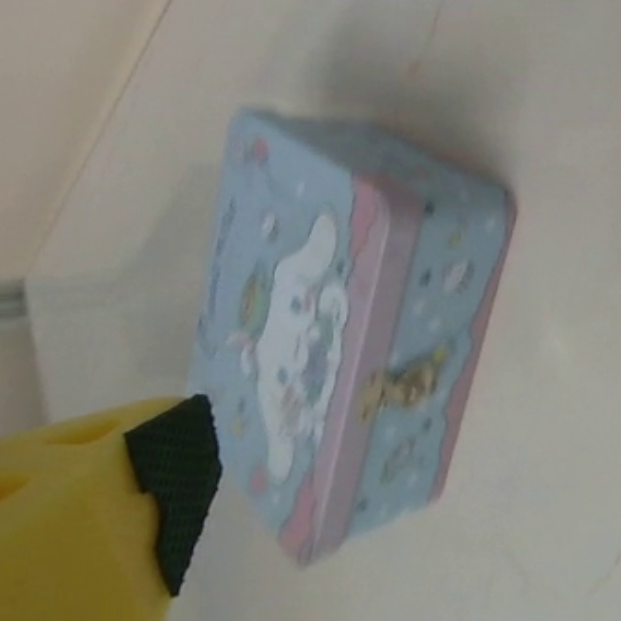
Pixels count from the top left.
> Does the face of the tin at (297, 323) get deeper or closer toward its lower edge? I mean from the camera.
deeper
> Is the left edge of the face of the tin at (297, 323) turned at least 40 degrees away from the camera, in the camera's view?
yes
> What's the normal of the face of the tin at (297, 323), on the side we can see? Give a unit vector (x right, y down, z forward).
[-0.84, 0.13, -0.53]
